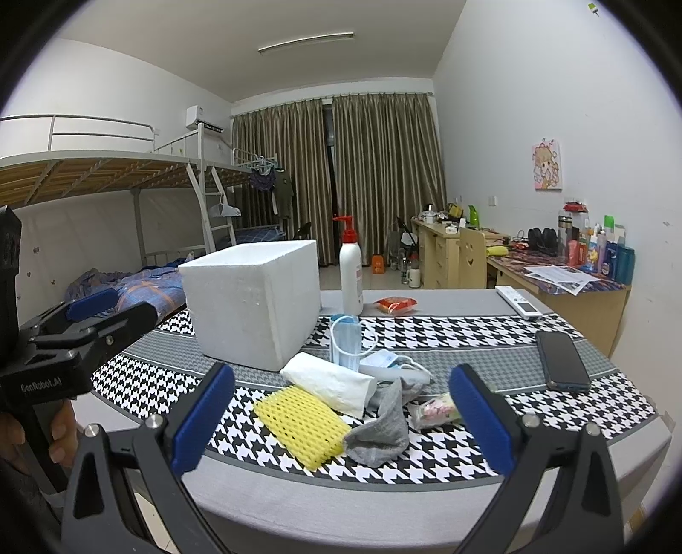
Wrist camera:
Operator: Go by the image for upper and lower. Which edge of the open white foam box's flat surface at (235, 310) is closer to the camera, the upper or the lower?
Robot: upper
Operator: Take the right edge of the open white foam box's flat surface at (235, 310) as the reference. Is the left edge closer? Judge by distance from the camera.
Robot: no
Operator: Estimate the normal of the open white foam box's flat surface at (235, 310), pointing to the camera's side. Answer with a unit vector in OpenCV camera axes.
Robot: (-0.28, 0.27, -0.92)
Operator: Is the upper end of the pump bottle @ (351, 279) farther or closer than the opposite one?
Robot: closer
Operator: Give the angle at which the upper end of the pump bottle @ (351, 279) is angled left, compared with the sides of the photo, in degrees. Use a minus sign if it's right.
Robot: 2
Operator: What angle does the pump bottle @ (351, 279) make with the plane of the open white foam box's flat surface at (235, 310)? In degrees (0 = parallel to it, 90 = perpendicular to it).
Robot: 0°
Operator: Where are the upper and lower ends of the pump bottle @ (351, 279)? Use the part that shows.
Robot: (350, 243) and (352, 316)
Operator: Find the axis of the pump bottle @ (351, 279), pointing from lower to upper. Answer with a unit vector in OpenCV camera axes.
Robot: (-0.05, -0.96, -0.27)
